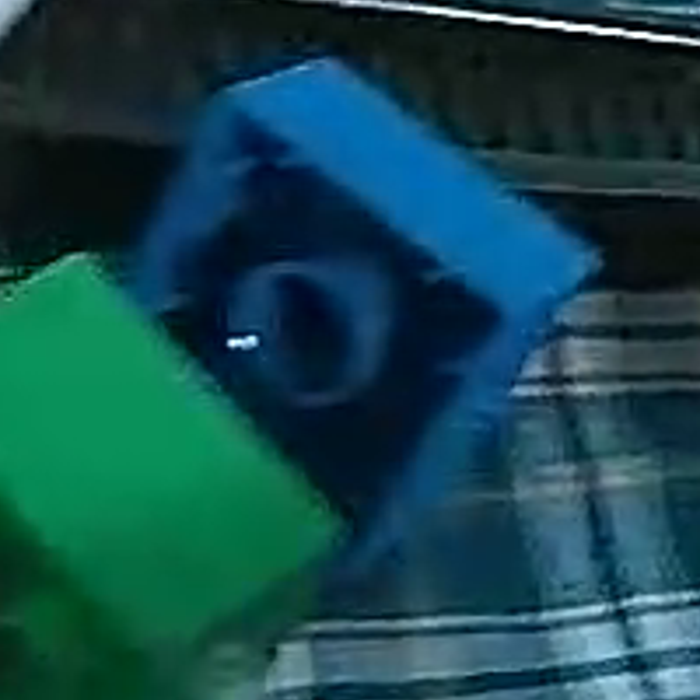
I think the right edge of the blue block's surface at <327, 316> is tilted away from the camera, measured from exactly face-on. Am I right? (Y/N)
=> N
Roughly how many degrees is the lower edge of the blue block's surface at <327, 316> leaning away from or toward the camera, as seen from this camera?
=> away by 15°
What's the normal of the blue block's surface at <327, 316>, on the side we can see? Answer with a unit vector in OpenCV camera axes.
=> [-0.43, 0.25, -0.87]
